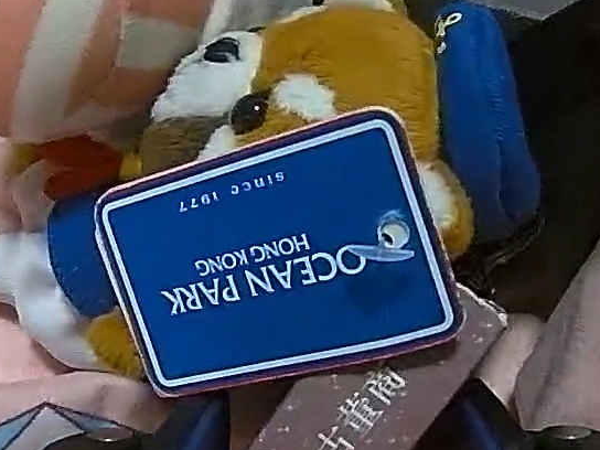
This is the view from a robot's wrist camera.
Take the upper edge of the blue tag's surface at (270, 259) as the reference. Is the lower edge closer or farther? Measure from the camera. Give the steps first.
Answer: Normal (right, down, forward): [-0.27, 0.12, -0.96]
Result: Farther
